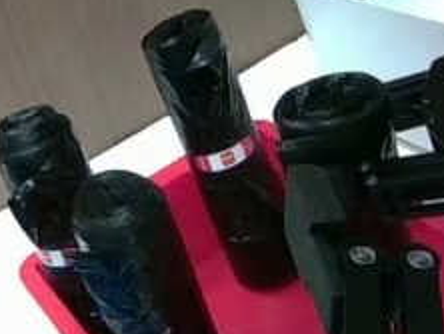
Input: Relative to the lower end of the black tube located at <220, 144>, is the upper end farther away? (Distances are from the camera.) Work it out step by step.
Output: Ends: upper <172, 16>; lower <272, 285>
Axis, lower to upper (right, down, forward): (-0.30, -0.82, -0.49)
Result: no
